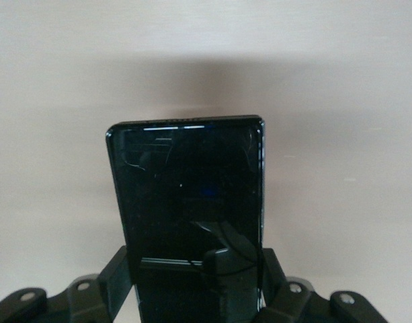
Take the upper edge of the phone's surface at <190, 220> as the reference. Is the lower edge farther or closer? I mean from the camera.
Farther
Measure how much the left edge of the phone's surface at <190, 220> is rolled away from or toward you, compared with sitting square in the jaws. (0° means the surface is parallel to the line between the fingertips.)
3° away
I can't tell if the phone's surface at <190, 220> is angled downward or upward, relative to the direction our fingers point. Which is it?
Down
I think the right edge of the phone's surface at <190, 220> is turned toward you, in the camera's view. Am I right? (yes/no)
Yes
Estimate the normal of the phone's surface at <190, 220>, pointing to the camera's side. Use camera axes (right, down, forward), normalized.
x=-0.08, y=0.27, z=-0.96
